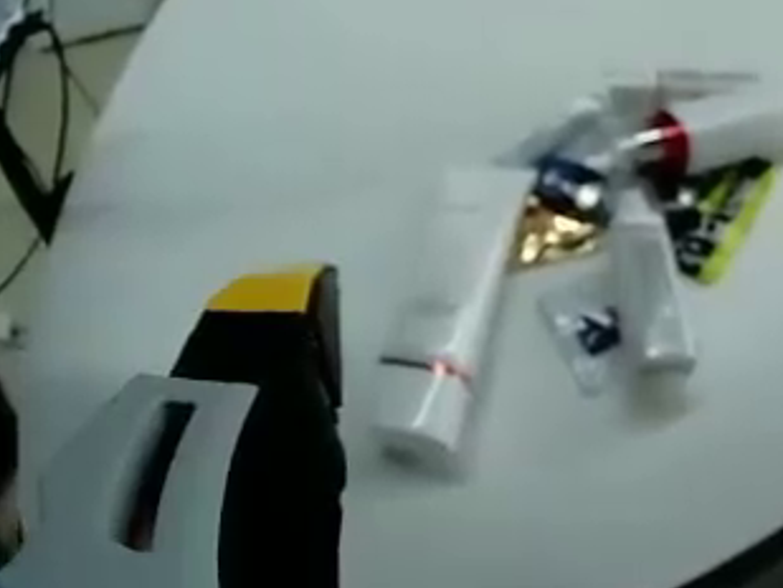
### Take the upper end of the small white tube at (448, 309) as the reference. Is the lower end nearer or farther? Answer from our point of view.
Nearer

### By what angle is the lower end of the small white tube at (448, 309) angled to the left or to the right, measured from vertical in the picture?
15 degrees left

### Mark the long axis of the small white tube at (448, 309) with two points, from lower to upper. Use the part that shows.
(409, 458) and (492, 157)

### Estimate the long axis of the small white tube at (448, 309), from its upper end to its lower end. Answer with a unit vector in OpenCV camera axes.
x=-0.31, y=0.76, z=-0.57

